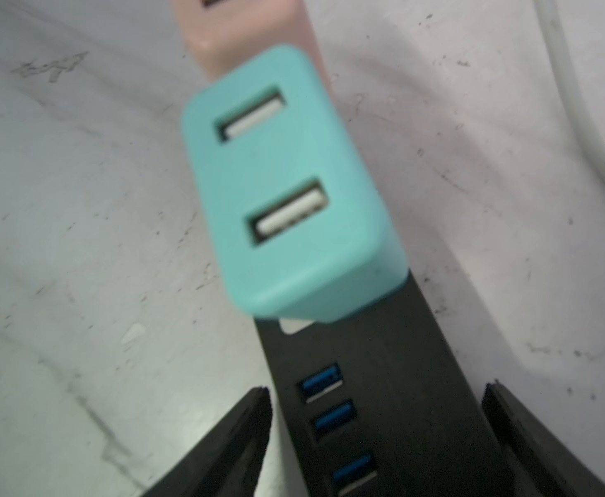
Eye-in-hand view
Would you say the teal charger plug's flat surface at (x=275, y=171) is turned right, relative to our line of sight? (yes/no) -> no
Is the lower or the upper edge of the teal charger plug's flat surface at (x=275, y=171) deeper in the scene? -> the upper edge
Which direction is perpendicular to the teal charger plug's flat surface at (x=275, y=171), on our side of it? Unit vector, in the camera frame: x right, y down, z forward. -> (-0.38, -0.23, -0.90)
